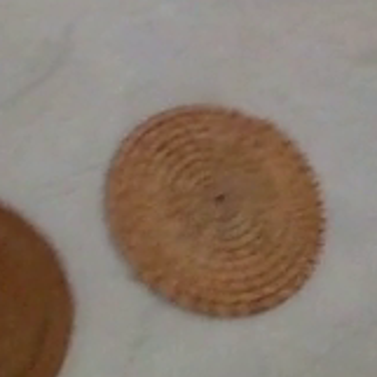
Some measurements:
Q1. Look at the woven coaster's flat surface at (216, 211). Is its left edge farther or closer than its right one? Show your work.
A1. Normal (right, down, forward): (0.24, -0.42, -0.88)
Result: closer

